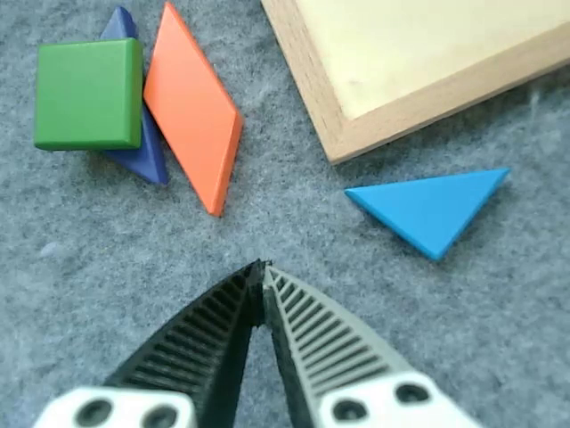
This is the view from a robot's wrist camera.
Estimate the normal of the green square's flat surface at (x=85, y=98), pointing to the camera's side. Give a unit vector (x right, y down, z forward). (-0.18, -0.05, -0.98)
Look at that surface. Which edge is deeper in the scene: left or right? Left.
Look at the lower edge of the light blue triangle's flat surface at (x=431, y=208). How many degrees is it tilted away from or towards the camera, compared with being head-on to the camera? 5 degrees towards.
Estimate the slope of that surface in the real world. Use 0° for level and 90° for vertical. 2 degrees.
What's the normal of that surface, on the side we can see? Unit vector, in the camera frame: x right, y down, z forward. (-0.22, -0.07, -0.97)
